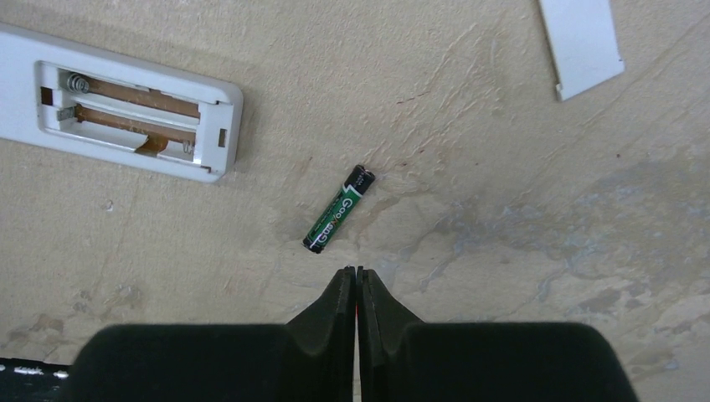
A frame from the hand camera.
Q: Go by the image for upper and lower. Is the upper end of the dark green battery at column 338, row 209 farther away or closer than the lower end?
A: closer
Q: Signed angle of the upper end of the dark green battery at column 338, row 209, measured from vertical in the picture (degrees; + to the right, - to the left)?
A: 36
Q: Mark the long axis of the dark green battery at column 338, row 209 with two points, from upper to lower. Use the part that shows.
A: column 367, row 169 and column 309, row 249
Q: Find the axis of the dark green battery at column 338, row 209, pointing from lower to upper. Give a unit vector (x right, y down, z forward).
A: x=0.58, y=-0.78, z=-0.23
